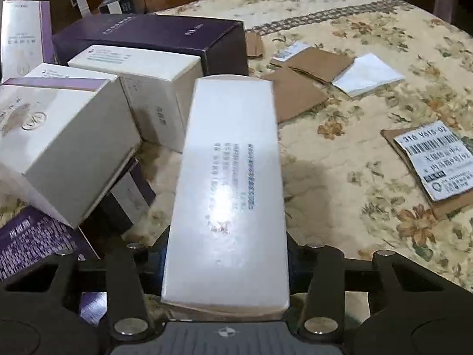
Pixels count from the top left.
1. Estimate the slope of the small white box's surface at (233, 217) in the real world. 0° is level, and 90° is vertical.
5 degrees
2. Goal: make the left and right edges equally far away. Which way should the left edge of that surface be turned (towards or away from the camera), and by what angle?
turn it 1 degree towards the camera
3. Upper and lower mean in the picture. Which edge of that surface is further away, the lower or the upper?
the upper edge
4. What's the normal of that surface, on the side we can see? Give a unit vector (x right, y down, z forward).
x=-0.01, y=-0.65, z=-0.76
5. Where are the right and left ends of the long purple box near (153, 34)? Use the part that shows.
(251, 48) and (54, 27)
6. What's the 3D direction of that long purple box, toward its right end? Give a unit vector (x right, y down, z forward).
x=0.89, y=0.31, z=-0.33
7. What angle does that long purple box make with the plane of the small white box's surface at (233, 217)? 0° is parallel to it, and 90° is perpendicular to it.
2 degrees
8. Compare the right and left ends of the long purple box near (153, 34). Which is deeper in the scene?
the left end
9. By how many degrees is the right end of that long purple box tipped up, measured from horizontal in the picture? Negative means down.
-6
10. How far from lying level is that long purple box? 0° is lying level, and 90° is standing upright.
2 degrees
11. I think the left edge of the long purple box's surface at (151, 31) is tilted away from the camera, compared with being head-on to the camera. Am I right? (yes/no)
yes
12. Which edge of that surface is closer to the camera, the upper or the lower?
the lower edge
